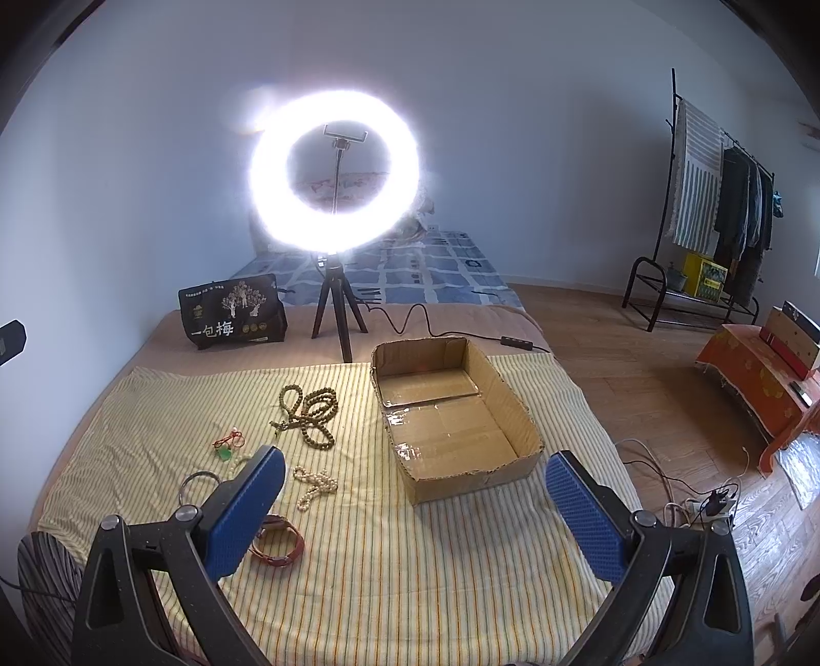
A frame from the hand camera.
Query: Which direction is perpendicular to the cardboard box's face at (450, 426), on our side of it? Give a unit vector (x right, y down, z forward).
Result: (0.03, -0.87, -0.49)
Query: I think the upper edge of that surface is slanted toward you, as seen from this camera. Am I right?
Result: no
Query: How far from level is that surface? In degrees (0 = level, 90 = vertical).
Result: 1 deg
